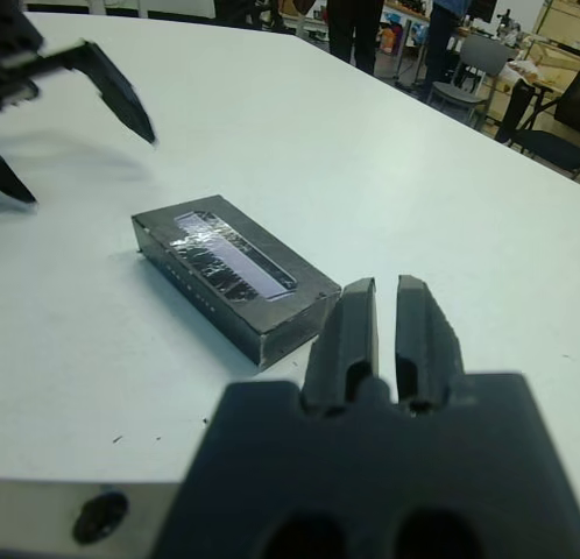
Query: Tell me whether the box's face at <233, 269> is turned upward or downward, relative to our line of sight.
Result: Up
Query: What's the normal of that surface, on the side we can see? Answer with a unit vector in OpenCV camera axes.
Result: x=0.06, y=-0.72, z=-0.69
